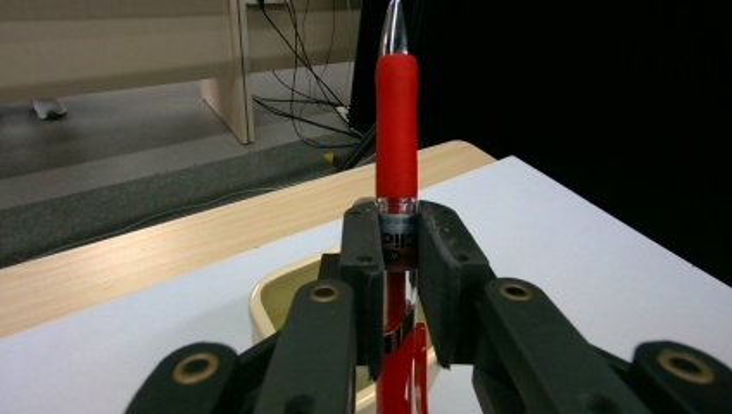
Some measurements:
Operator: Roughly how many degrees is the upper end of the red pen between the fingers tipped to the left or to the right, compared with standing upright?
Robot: left by 18 degrees
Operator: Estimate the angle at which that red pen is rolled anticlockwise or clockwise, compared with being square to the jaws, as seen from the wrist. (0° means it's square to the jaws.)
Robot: anticlockwise by 2 degrees
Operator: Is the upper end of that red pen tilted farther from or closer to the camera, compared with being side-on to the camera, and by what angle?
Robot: closer by 1 degree
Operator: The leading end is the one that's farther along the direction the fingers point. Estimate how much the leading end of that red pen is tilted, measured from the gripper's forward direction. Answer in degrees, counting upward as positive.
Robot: 73
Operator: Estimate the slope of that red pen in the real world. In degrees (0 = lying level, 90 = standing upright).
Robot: 50 degrees
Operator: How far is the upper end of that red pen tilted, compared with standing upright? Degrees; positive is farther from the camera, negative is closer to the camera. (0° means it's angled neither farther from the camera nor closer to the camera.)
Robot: 38
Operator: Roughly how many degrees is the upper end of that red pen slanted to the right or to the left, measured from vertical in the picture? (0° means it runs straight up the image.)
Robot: left by 2 degrees
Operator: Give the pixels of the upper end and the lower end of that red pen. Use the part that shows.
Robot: <393, 0> and <406, 413>
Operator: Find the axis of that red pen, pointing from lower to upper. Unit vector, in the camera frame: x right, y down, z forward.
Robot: (-0.03, -1.00, -0.01)
